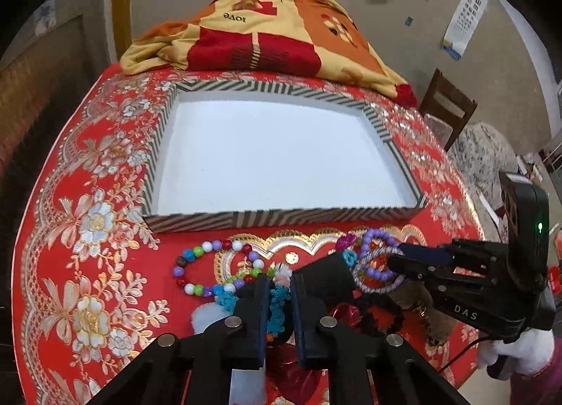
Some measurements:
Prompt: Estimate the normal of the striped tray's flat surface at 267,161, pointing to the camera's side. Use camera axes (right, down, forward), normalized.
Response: [0.24, -0.51, -0.82]

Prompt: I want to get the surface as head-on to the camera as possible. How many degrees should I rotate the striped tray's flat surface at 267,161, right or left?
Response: turn it left by 15°

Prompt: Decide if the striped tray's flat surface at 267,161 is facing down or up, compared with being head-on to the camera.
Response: up

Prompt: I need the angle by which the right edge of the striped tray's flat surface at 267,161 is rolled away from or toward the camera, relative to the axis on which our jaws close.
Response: away from the camera by 12°

